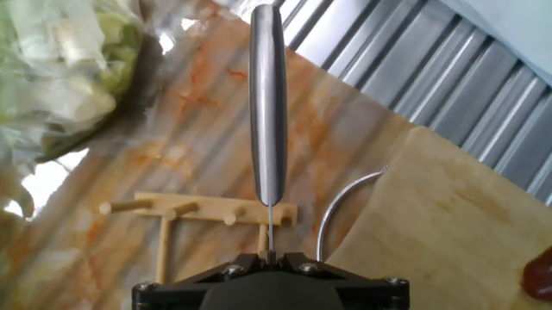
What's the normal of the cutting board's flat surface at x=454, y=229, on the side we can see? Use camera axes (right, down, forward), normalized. x=0.01, y=-0.07, z=-1.00
